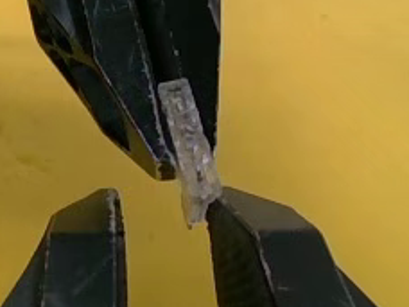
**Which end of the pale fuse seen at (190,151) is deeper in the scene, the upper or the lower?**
Upper

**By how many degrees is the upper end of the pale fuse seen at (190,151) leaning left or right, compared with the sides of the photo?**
13 degrees left

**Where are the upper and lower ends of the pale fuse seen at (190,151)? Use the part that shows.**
(173,79) and (207,224)

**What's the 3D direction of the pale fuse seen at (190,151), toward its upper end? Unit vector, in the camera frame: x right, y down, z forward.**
[-0.21, -0.84, 0.50]

